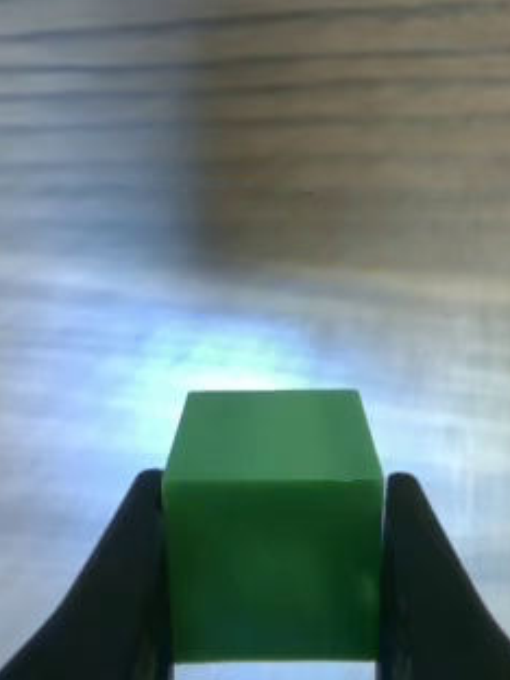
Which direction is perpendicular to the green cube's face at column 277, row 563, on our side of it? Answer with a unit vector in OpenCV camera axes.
(0.00, 0.18, -0.98)

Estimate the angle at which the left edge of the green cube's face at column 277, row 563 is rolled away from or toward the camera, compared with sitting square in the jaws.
2° toward the camera

